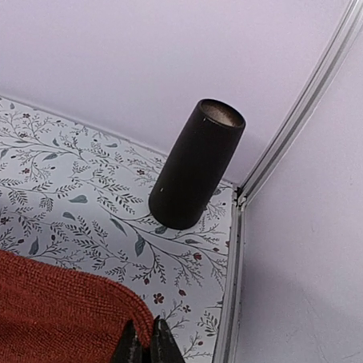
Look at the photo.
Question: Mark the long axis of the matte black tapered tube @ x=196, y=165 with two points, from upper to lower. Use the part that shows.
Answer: x=225, y=104 and x=166, y=226

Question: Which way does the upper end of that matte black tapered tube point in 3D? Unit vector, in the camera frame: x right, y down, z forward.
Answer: [0.34, -0.72, -0.60]

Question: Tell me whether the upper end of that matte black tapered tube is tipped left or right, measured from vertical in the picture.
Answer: right

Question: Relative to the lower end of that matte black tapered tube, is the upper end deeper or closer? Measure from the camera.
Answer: closer

